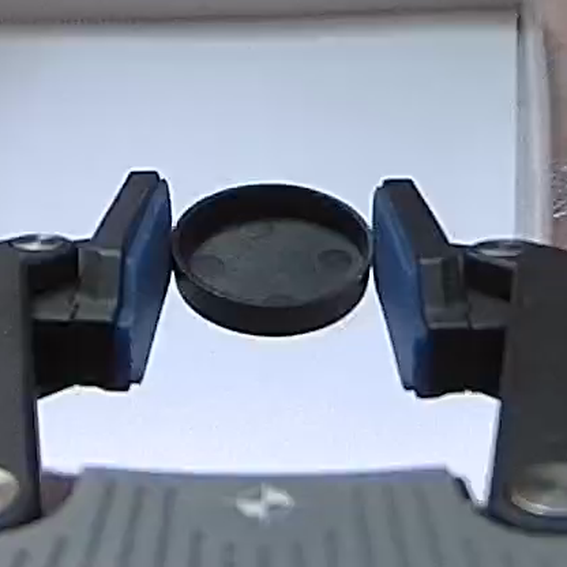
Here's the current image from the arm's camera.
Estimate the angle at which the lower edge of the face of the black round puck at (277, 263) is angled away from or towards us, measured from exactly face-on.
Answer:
towards by 44°
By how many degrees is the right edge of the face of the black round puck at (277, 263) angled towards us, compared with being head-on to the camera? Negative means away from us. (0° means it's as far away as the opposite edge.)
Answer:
3
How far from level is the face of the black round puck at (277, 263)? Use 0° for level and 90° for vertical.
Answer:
6°
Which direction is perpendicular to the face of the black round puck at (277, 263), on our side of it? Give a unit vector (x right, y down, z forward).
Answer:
x=-0.04, y=-0.68, z=-0.73
